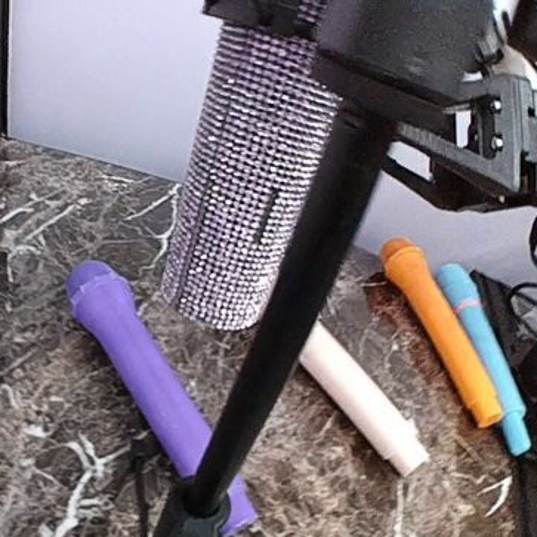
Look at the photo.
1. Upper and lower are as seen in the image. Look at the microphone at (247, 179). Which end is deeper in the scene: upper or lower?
lower
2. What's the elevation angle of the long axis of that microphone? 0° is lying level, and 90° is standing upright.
83°
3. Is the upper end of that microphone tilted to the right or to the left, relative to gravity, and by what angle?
1° left
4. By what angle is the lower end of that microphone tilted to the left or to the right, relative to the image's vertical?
14° left
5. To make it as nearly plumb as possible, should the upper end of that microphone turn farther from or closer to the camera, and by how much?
turn it 7° closer to the camera
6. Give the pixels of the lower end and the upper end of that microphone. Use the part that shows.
(208, 325) and (280, 32)
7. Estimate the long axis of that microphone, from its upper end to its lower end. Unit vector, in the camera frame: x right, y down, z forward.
x=-0.28, y=0.85, z=0.45
